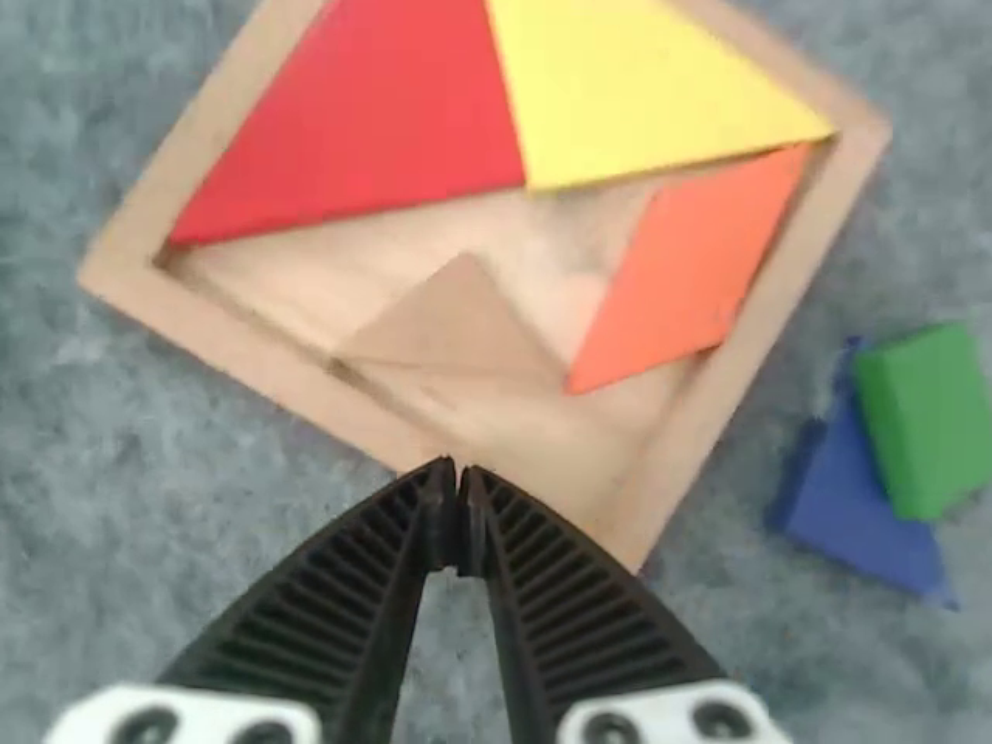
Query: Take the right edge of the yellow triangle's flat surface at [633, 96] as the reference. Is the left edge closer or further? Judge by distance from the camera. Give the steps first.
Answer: Normal (right, down, forward): [0.16, 0.01, -0.99]
Result: Closer.
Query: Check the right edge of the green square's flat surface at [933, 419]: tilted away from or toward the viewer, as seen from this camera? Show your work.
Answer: Normal (right, down, forward): [0.31, -0.04, -0.95]
Result: Away from the viewer.
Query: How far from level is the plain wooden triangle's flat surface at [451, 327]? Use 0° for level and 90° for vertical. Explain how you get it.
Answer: Normal (right, down, forward): [0.15, 0.00, -0.99]
Up: [0.16, 0.02, -0.99]
Result: 1 degree.
